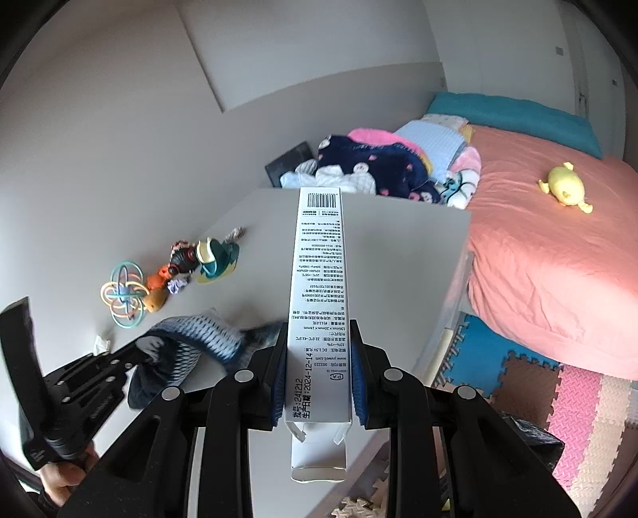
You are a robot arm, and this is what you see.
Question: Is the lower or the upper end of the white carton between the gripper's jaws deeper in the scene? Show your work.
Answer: Ends: upper (317, 187); lower (320, 482)
Axis, lower to upper (right, down, forward): x=-0.01, y=-0.83, z=0.55
Result: the upper end

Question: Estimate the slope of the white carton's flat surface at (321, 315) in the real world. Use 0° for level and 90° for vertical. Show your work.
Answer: Normal (right, down, forward): x=0.01, y=-0.57, z=-0.82
Up: x=-0.30, y=-0.70, z=-0.65
Result: 21°

